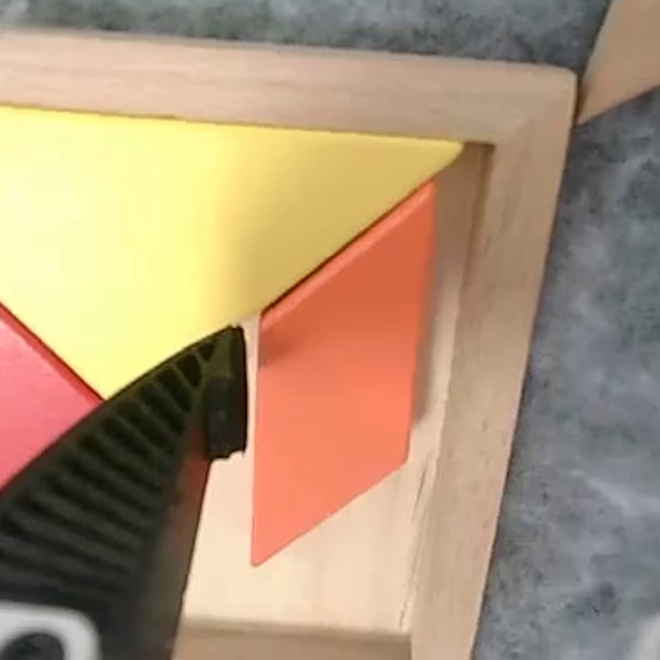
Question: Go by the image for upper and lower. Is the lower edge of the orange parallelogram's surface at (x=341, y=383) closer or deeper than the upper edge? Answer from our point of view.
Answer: deeper

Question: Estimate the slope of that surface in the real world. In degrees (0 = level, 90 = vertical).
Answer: 2 deg

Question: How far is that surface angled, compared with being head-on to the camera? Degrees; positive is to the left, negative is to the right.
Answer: -1

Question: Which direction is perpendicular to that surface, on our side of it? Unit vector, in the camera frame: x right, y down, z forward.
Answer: [0.00, 0.50, -0.87]

